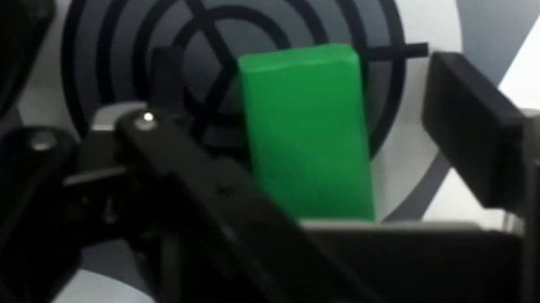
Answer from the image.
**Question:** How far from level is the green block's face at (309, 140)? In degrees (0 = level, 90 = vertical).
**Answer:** 1 degree

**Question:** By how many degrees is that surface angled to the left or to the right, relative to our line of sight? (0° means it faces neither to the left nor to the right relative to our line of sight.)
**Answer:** right by 8 degrees

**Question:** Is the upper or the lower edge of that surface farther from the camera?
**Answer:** lower

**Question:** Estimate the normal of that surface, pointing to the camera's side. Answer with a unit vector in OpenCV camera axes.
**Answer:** x=0.07, y=0.37, z=-0.93

